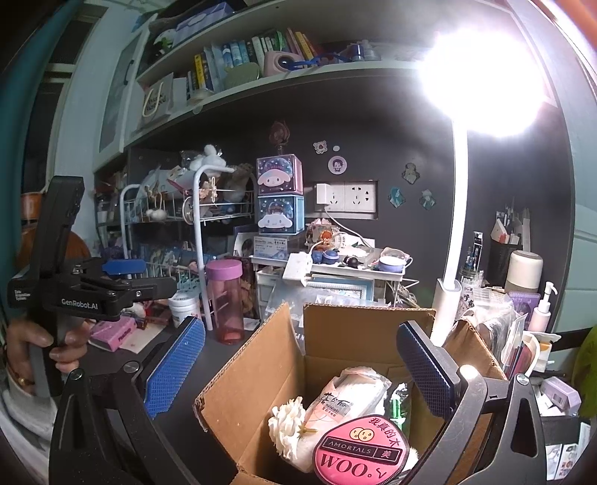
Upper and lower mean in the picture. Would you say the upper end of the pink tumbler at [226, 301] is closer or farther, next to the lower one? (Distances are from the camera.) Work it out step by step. Ends: upper [222, 259]; lower [232, 343]
Axis, lower to upper (right, down, forward): x=0.03, y=-0.97, z=-0.22
Result: Closer
